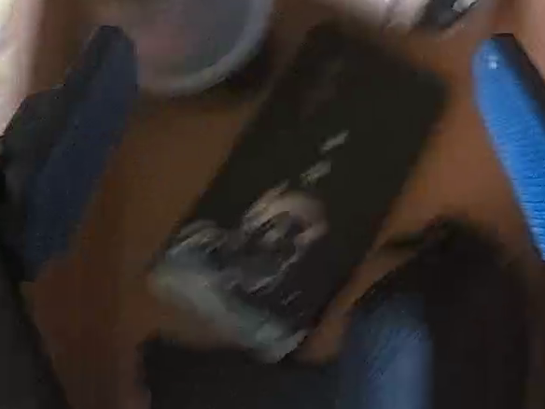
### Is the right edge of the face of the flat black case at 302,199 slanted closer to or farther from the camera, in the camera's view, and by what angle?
5 degrees closer to the camera.

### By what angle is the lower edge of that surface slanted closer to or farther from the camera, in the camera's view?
4 degrees closer to the camera.

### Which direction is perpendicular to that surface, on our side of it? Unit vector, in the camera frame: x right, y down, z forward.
[-0.13, -0.06, -0.99]

